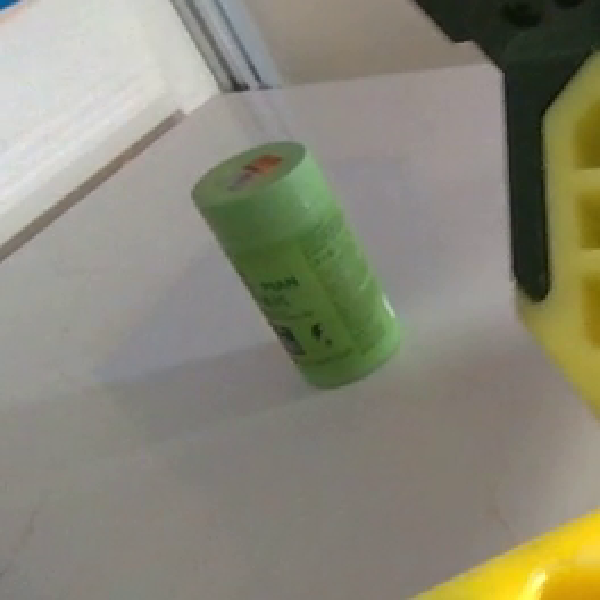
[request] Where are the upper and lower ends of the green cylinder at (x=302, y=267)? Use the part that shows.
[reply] (x=239, y=154) and (x=363, y=376)
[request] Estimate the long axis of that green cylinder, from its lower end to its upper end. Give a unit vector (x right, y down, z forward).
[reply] (-0.42, -0.77, -0.48)
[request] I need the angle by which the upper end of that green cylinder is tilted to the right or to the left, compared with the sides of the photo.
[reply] 29 degrees to the left
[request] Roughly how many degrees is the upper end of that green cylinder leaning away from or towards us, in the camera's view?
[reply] 28 degrees towards us
